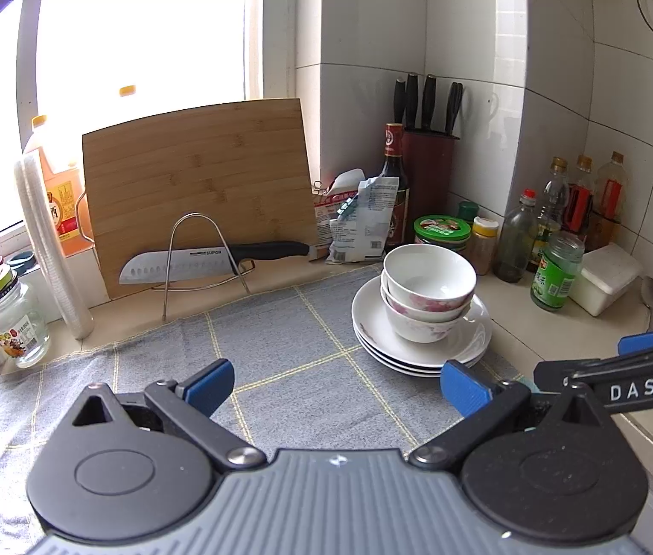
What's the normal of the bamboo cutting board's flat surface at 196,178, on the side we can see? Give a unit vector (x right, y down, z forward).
(0.45, 0.17, -0.88)

